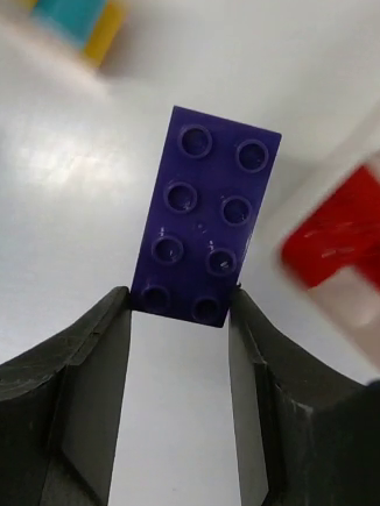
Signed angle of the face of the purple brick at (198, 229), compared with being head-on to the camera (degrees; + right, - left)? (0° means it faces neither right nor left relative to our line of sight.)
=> 5
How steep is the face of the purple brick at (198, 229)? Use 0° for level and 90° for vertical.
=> 9°
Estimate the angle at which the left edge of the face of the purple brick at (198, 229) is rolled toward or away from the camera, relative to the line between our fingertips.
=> toward by 5°
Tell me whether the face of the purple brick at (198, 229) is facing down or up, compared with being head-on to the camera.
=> down
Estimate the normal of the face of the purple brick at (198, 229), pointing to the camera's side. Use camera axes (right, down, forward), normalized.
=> x=0.07, y=0.31, z=-0.95
